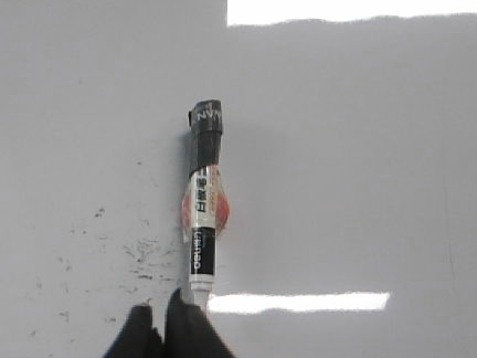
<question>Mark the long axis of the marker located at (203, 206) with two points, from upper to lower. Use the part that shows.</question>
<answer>(206, 99) and (201, 310)</answer>
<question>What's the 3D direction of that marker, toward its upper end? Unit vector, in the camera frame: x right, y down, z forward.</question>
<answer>x=0.01, y=-0.96, z=0.29</answer>
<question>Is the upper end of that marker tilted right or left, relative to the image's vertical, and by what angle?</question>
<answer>right by 1 degree</answer>
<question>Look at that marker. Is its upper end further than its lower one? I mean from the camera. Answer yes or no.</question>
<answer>yes</answer>
